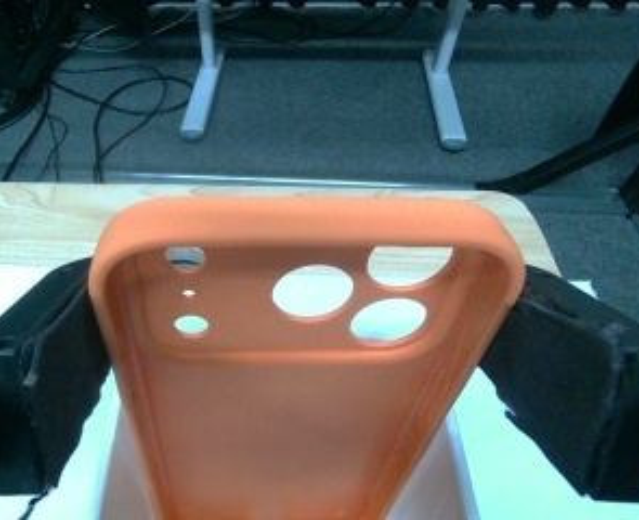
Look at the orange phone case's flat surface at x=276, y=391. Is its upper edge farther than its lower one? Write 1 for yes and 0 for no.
0

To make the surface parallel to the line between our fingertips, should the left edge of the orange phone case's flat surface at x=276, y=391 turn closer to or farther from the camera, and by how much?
0 deg

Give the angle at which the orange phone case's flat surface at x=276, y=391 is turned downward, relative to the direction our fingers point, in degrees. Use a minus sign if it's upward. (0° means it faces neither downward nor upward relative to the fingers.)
19

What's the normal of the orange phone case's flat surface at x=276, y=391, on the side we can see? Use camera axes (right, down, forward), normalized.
(0.12, 0.59, -0.79)

